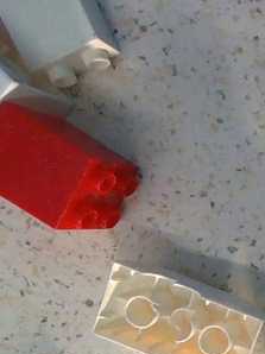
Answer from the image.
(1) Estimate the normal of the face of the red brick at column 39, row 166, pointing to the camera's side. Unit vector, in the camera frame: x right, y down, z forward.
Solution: x=-0.48, y=-0.09, z=-0.87
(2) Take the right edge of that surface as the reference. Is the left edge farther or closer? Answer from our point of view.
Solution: farther
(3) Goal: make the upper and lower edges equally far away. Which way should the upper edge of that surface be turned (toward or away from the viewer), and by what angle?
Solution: turn it 7° toward the viewer
